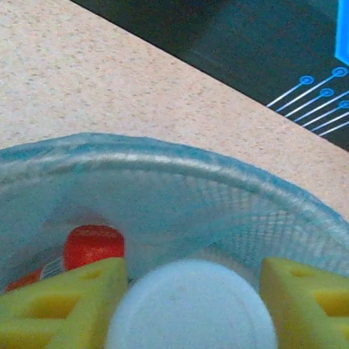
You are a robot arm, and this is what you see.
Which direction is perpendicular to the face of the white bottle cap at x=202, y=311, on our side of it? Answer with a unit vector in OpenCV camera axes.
(0.08, -0.60, -0.80)

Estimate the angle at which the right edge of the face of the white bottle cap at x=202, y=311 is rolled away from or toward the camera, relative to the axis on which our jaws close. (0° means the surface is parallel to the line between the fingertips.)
7 deg away

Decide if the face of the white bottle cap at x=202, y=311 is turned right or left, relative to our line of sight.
Right

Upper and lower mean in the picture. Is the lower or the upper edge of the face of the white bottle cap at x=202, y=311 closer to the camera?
Lower

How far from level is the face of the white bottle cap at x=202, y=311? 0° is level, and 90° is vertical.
29 deg

